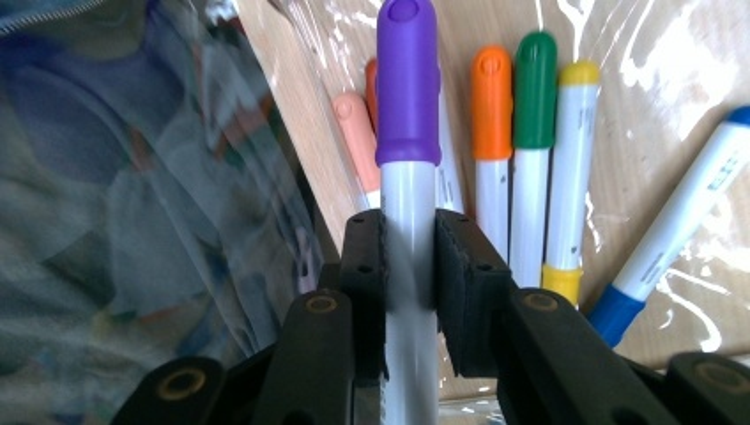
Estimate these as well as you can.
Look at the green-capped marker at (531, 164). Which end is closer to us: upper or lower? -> Upper.
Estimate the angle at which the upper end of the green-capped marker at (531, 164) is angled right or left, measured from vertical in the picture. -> 3° right.
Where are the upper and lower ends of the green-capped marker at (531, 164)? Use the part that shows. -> (538, 32) and (523, 286)
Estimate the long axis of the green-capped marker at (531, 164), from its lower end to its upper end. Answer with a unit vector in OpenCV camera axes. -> (-0.05, -0.96, -0.28)
